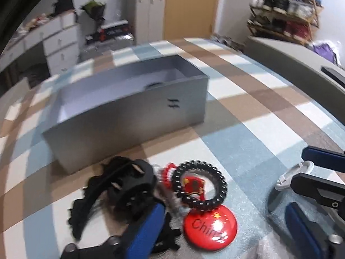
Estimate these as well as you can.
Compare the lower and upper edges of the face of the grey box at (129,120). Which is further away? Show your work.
Normal (right, down, forward): [0.39, 0.59, -0.70]
Result: The lower edge.
